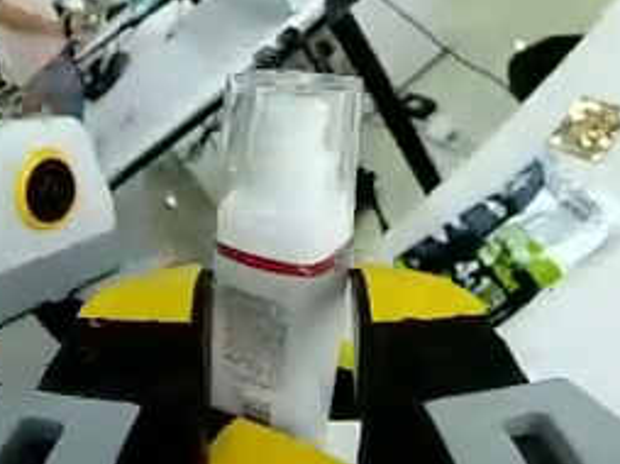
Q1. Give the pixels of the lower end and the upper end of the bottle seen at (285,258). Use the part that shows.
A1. (263,439) and (304,73)

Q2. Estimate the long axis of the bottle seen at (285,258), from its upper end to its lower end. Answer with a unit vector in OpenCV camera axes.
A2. (-0.10, 0.96, 0.26)

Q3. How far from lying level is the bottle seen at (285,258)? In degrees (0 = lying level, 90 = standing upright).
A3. 47 deg

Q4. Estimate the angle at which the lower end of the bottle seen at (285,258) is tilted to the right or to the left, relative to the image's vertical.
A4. Left by 6 deg

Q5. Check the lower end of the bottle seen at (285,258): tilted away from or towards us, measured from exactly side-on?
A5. Away

